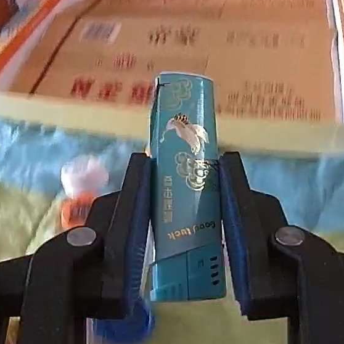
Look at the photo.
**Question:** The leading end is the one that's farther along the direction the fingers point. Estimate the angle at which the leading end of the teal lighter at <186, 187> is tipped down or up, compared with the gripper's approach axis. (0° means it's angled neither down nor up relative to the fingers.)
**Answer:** 41° up

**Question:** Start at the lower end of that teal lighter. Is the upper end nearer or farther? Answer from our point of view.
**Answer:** farther

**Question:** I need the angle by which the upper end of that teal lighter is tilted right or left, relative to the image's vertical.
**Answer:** 2° left

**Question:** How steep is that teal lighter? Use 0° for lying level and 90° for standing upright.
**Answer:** 16°

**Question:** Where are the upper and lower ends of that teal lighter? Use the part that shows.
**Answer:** <182, 72> and <191, 301>

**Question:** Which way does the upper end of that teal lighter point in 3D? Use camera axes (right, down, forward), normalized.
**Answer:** [-0.02, -0.95, 0.32]

